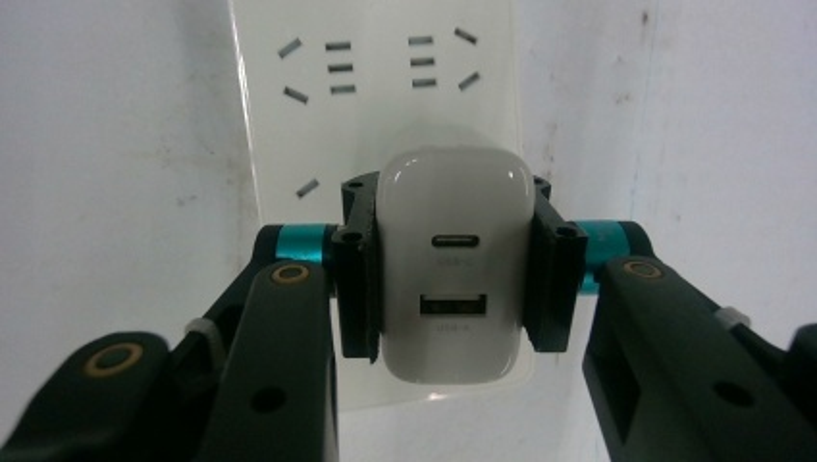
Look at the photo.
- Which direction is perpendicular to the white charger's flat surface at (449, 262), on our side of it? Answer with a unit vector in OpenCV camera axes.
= [-0.01, 0.26, -0.96]
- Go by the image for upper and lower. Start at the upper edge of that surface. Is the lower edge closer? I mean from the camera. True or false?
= false
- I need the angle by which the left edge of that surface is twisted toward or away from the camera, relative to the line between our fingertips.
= away from the camera by 1°
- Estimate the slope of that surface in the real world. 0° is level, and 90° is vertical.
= 11°
